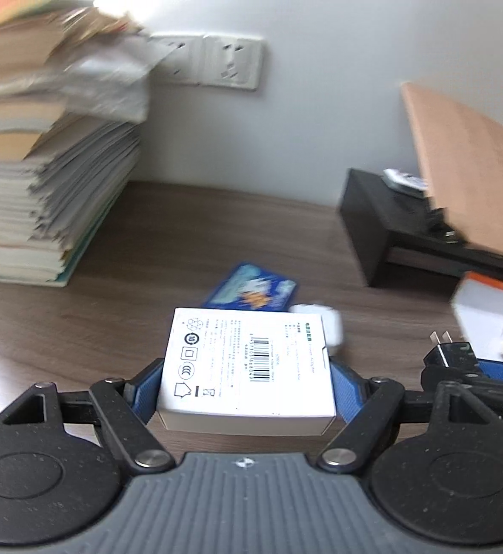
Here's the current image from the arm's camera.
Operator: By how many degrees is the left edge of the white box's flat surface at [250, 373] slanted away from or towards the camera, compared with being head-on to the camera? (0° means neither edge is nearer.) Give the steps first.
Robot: Normal (right, down, forward): (0.06, -0.73, -0.68)
Result: Towards by 4°
